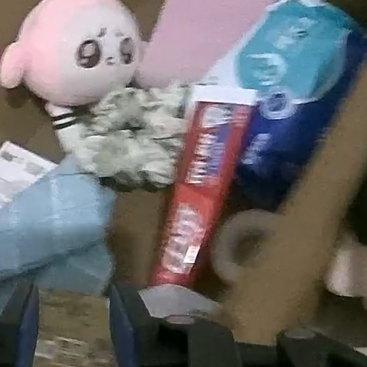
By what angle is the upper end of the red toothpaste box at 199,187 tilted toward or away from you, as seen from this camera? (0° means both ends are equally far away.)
away from me by 13°
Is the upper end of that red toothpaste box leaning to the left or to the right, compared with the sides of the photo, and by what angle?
to the right by 17°
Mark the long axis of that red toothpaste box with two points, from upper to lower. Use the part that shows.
229,84 and 167,289
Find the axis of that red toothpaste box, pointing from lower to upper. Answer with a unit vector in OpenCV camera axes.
(0.29, -0.93, 0.22)
